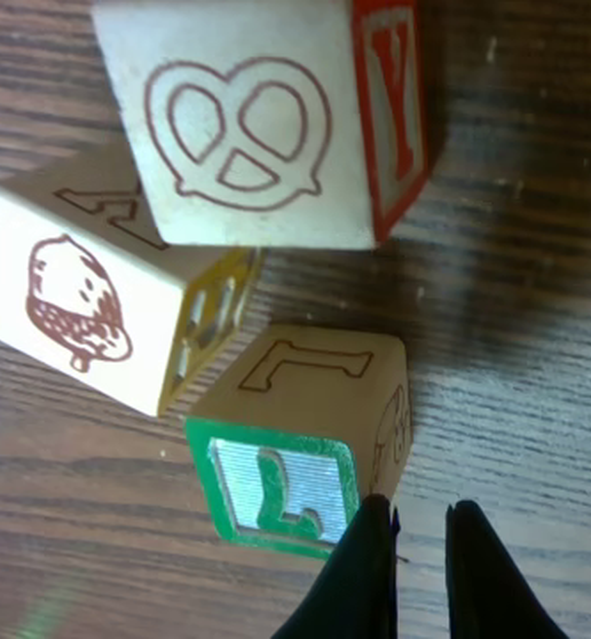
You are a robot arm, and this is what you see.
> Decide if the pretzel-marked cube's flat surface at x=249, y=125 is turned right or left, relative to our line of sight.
Left
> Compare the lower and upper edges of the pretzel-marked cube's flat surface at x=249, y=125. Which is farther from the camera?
The lower edge
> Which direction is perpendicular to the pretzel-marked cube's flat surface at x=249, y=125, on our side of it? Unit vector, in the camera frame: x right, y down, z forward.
[-0.40, 0.49, -0.77]
